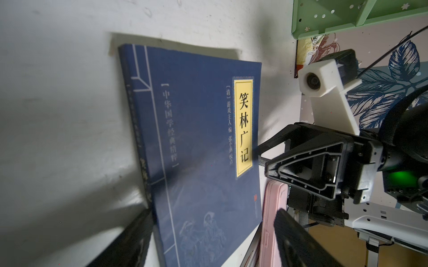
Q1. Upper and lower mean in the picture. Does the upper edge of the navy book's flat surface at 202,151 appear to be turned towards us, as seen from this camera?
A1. Yes.

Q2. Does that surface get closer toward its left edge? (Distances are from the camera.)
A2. Yes.

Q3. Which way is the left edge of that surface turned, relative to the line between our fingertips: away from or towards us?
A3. Towards.

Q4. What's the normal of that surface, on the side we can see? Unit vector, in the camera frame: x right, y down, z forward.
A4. x=0.73, y=0.14, z=-0.67

